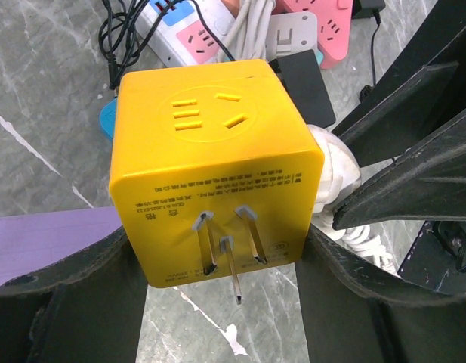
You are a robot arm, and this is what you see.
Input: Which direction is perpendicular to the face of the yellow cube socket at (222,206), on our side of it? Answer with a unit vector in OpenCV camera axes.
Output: x=0.18, y=0.69, z=-0.70
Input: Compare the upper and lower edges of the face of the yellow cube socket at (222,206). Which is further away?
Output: the lower edge
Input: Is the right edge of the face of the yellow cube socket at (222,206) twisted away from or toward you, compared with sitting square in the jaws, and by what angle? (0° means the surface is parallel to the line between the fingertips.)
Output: away from me by 12 deg
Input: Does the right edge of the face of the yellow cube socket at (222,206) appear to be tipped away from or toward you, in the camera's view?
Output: away from me
